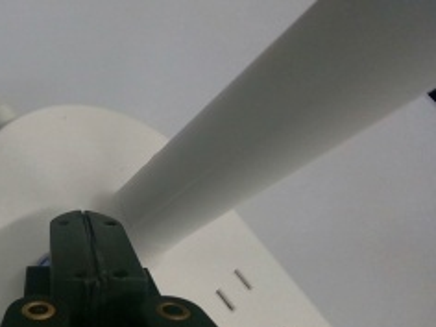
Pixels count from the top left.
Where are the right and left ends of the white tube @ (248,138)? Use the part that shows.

(435,1) and (123,230)

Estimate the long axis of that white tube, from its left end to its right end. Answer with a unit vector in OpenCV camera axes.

x=0.65, y=-0.50, z=-0.58

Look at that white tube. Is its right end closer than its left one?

yes

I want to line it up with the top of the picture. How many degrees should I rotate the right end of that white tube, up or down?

turn it down by 36°

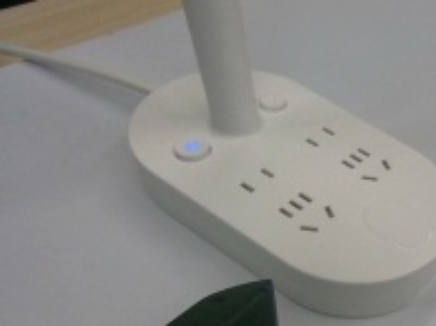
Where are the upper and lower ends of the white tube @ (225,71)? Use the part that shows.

(212,0) and (236,136)

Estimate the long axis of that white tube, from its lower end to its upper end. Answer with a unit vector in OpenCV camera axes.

x=-0.13, y=-0.75, z=-0.65

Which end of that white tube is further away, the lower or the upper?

lower

